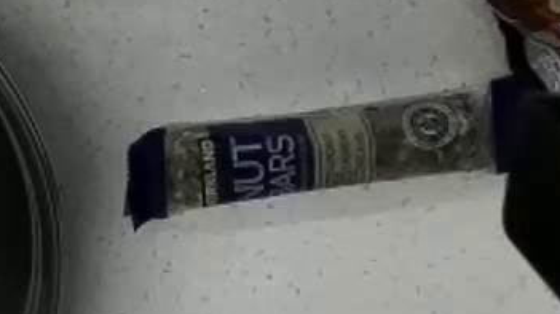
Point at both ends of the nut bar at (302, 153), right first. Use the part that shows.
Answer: (498, 124) and (120, 179)
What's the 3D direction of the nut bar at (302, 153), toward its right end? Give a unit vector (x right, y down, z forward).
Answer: [0.97, -0.16, 0.16]
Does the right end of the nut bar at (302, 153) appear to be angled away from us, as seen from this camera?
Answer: Yes.
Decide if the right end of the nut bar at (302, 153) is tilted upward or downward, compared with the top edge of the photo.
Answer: Up.
